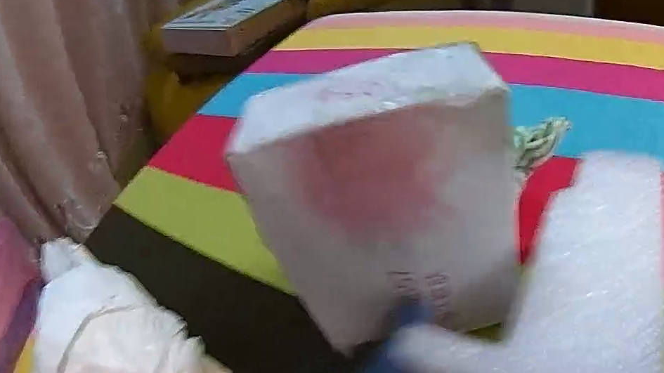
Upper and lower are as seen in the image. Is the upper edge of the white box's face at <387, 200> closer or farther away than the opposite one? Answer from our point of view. closer
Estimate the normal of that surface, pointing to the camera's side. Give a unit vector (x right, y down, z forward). x=-0.08, y=0.59, z=-0.81
